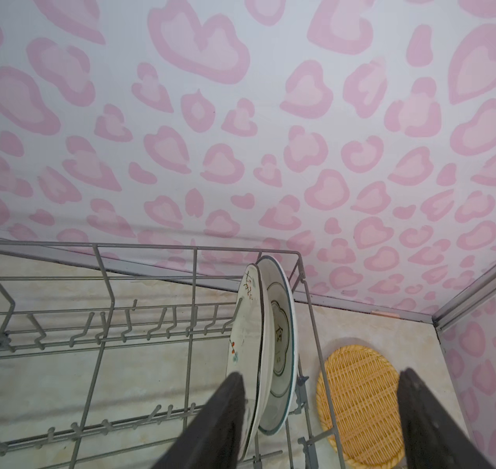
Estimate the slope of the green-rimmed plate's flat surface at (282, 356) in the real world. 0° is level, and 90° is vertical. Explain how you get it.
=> Normal (right, down, forward): (-0.93, -0.08, -0.37)
Up: (0.16, -0.67, -0.72)
Result: 80 degrees
